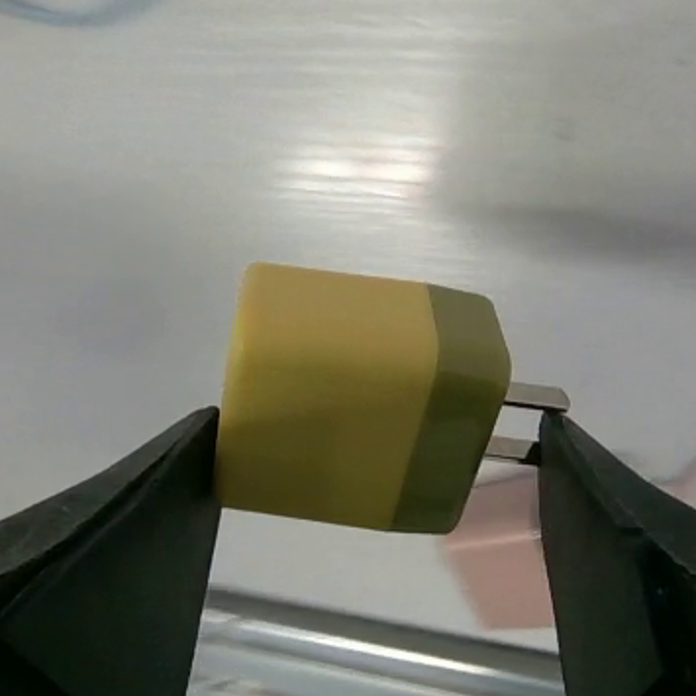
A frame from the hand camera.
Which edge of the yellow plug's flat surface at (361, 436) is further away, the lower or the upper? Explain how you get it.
Normal (right, down, forward): [-0.04, 0.49, -0.87]
Result: the lower edge

